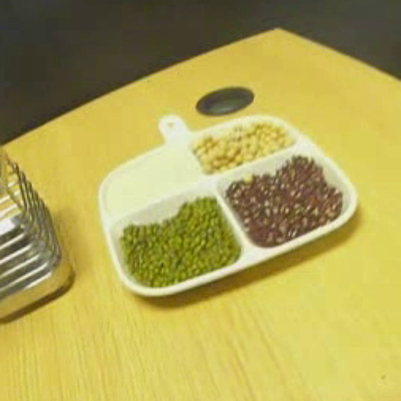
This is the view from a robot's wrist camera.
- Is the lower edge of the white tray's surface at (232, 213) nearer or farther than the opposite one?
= Nearer
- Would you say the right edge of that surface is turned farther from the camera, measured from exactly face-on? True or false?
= False
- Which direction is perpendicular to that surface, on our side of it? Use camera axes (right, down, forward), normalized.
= [-0.29, -0.71, -0.64]
